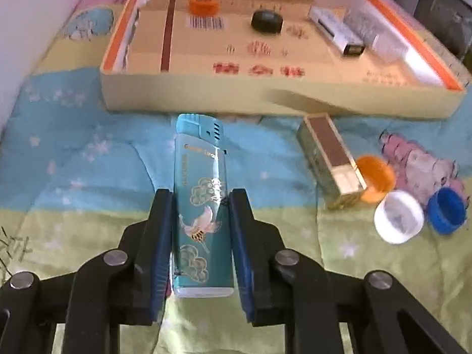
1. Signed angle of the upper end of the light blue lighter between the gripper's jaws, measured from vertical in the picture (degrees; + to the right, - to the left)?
-1
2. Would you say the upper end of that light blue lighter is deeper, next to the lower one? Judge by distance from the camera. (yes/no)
yes
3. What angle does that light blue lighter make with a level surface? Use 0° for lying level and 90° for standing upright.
7 degrees
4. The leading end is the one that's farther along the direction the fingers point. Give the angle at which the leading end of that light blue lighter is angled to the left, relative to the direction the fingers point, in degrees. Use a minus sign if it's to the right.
1
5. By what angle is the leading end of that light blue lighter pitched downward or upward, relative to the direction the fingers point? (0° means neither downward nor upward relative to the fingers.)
36 degrees up
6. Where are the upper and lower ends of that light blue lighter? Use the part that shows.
(x=200, y=113) and (x=203, y=297)
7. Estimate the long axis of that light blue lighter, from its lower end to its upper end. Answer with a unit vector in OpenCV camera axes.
(-0.07, -0.89, 0.45)
